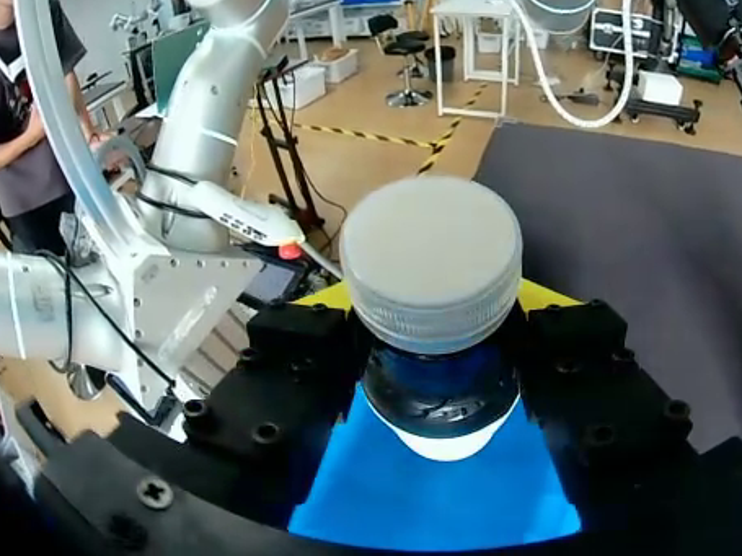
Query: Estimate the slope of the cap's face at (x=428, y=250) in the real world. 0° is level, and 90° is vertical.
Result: 13 degrees.
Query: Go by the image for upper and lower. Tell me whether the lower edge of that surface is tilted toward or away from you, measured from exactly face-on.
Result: Toward.
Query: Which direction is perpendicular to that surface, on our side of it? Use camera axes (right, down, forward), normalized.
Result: (-0.20, -0.42, -0.89)
